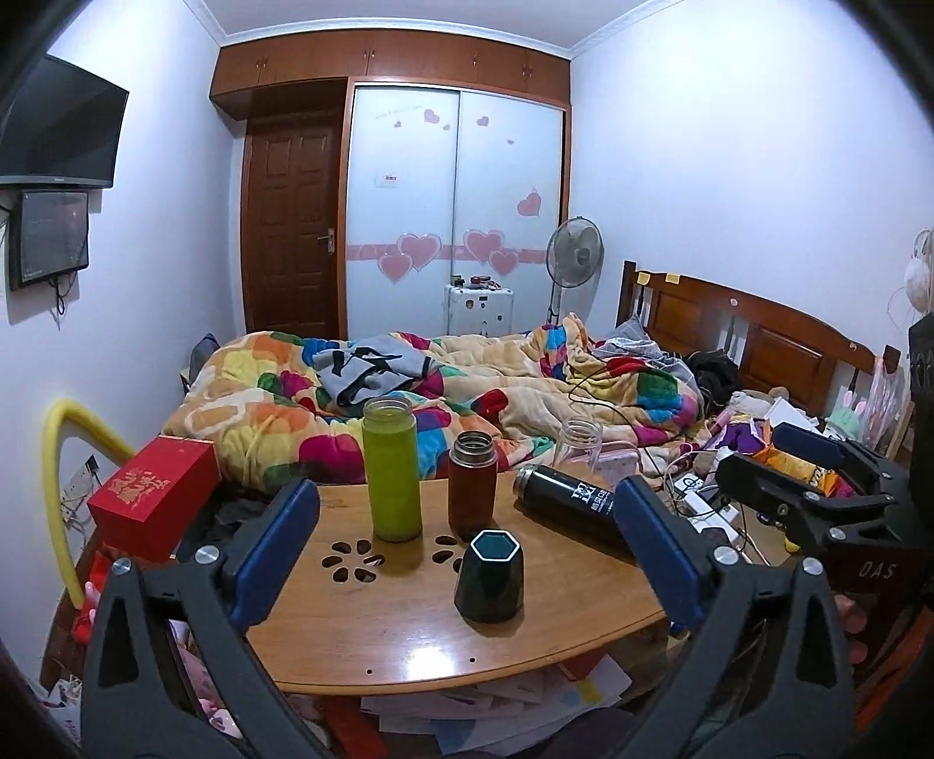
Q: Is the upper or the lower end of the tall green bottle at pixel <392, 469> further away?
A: lower
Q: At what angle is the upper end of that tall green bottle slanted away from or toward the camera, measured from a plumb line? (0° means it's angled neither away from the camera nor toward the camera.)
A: 2 degrees away
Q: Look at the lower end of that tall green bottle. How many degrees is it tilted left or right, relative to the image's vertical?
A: 4 degrees right
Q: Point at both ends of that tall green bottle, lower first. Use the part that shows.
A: <399, 542> and <388, 395>
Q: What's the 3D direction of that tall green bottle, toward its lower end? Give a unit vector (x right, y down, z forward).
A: [-0.03, 0.95, 0.30]
